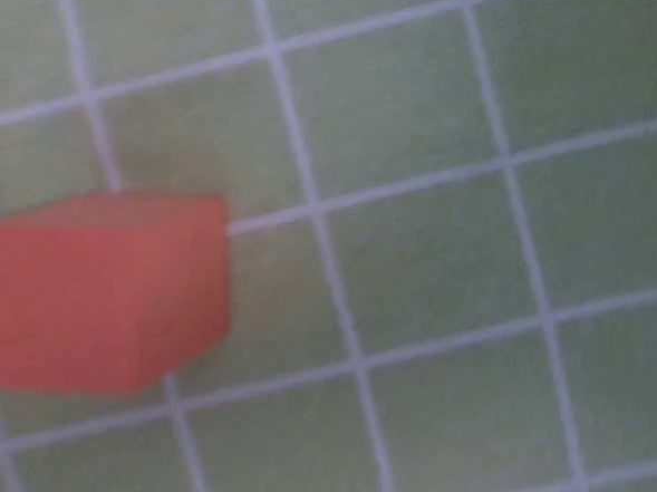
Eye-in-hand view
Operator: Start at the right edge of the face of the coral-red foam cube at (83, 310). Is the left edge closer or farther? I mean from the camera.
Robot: farther
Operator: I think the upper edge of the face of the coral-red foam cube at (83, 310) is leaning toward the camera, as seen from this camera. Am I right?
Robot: yes
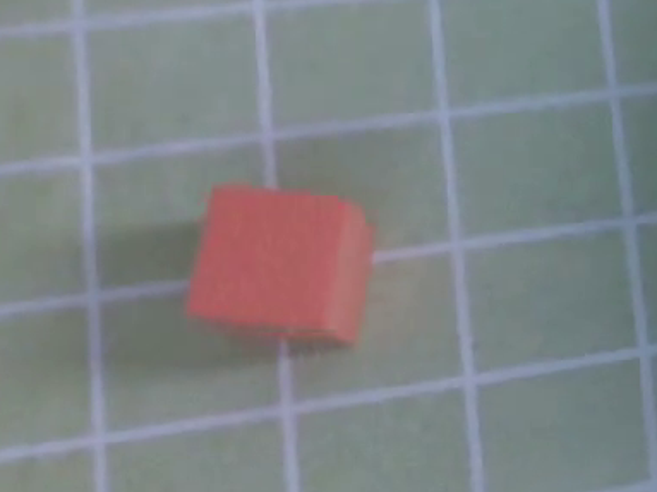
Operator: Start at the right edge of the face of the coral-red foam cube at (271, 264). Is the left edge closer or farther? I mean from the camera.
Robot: farther
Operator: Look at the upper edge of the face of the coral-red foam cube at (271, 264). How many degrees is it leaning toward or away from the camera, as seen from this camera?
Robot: 7° away
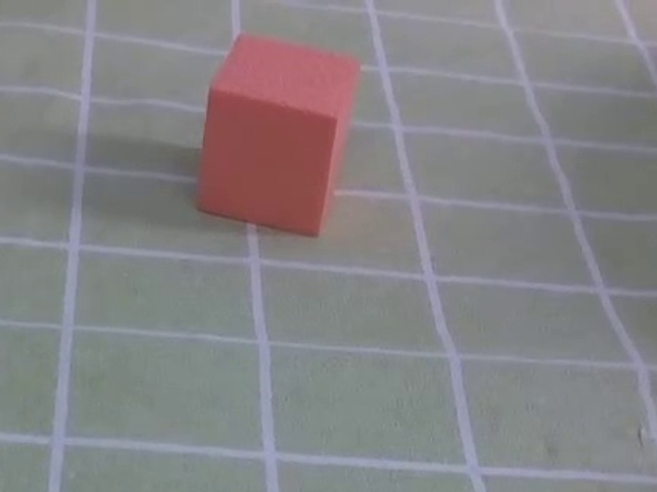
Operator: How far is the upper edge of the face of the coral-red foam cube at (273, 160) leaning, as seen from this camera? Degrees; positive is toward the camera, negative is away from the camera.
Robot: 28
